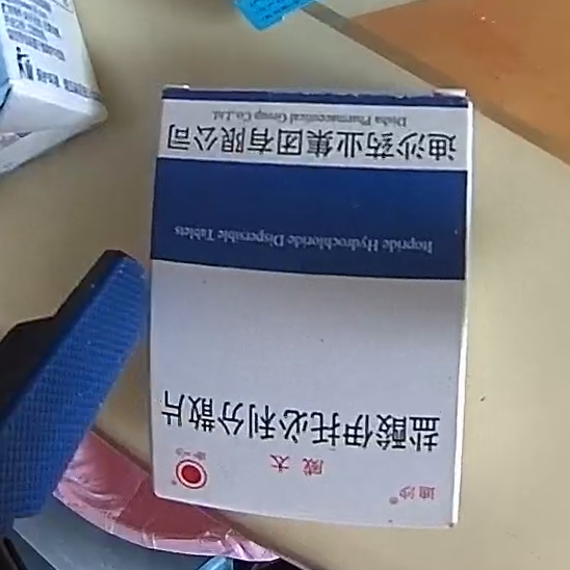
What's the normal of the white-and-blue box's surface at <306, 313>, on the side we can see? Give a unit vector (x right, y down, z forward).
x=-0.21, y=0.11, z=-0.97

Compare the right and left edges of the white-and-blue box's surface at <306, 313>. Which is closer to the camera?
Right.

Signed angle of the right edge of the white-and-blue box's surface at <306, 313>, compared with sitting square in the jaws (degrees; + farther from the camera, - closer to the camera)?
-2

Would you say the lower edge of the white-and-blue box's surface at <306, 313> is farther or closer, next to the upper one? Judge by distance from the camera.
Farther.

